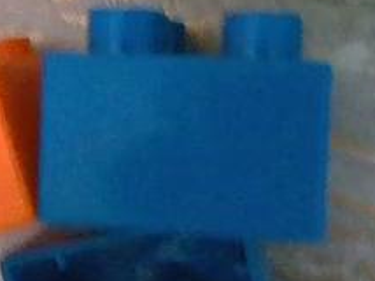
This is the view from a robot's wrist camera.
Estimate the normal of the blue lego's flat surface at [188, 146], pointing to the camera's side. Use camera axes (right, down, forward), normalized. [-0.14, 0.10, -0.99]
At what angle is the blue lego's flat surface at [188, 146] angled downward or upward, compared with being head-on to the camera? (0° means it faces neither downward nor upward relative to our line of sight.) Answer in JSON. {"direction": "down", "degrees": 6}
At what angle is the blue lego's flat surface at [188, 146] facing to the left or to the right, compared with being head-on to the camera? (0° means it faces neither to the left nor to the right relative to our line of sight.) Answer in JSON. {"direction": "left", "degrees": 8}
